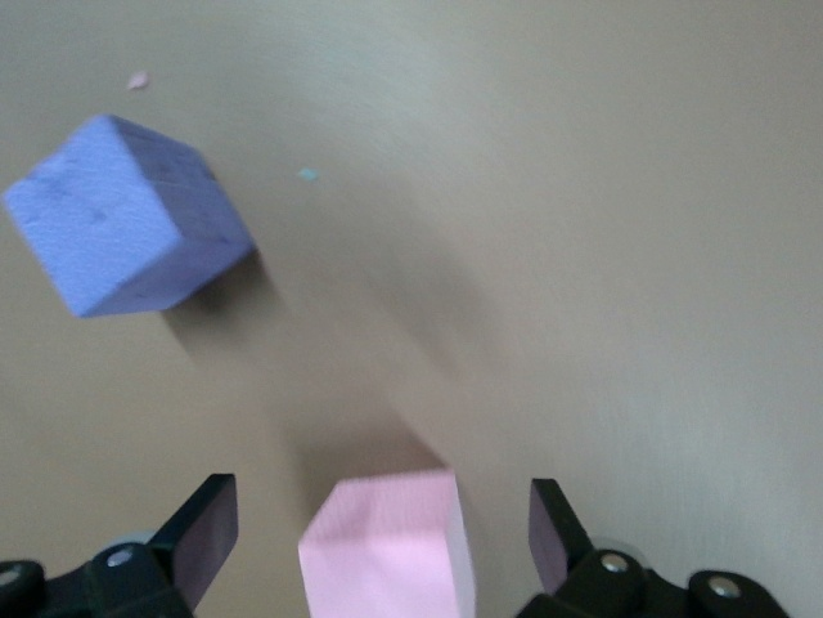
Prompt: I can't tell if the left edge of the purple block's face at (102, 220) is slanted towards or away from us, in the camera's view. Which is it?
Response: Away from us

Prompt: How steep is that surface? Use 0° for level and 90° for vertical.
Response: 2°

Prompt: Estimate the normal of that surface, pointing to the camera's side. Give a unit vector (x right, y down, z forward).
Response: x=-0.11, y=0.07, z=-0.99

